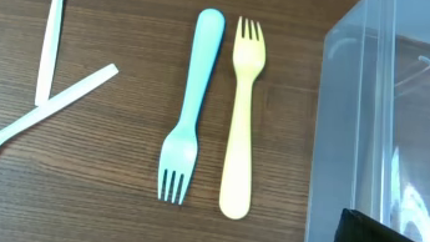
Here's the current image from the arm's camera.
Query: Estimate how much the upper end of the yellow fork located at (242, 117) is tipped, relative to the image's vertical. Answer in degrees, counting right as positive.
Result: 5
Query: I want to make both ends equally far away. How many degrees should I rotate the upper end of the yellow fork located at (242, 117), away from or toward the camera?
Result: turn it 16° toward the camera
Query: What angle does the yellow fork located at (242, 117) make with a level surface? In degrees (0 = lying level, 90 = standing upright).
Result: 2°
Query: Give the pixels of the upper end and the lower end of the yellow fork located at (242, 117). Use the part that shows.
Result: (251, 18) and (232, 218)
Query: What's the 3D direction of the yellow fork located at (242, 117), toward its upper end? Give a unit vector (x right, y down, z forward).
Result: [0.11, -0.96, 0.25]
